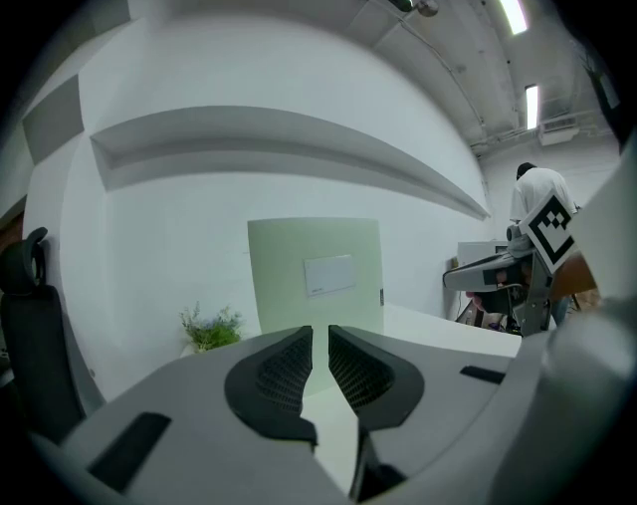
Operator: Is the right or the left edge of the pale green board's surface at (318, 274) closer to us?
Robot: The left edge.
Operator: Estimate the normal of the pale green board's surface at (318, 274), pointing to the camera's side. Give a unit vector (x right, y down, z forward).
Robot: [0.40, -0.02, -0.92]
